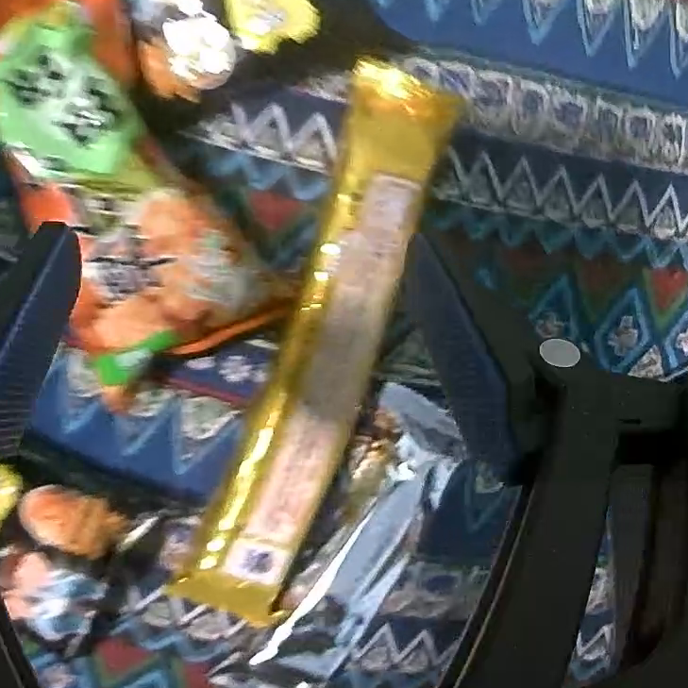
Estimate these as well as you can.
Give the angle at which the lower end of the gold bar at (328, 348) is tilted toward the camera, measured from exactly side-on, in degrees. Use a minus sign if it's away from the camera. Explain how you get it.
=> Ends: lower (214, 611); upper (415, 69)
Axis, upper to lower (right, down, forward): x=-0.32, y=0.95, z=0.04
Result: -4
